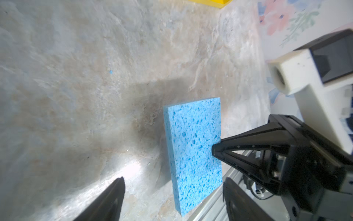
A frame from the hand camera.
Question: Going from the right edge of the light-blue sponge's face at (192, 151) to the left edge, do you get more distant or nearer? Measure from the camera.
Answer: Nearer

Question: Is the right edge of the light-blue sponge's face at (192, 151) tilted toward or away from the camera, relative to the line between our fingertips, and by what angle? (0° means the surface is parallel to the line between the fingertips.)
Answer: Away by 32 degrees

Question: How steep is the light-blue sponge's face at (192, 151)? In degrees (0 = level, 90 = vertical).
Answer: 11 degrees

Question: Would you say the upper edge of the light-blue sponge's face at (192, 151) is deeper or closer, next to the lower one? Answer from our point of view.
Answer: Closer

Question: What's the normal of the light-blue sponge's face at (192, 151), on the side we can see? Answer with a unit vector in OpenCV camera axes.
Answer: (0.56, 0.10, -0.82)

